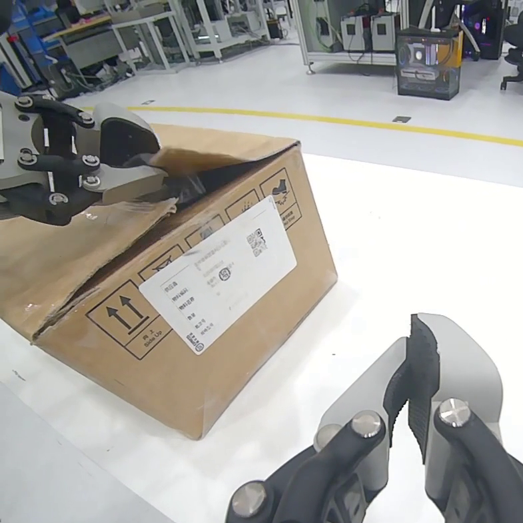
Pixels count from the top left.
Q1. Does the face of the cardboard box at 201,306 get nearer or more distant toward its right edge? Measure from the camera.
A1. More distant

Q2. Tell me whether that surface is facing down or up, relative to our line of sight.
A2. Down

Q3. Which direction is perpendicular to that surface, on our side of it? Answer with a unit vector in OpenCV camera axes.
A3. x=0.66, y=0.21, z=-0.72

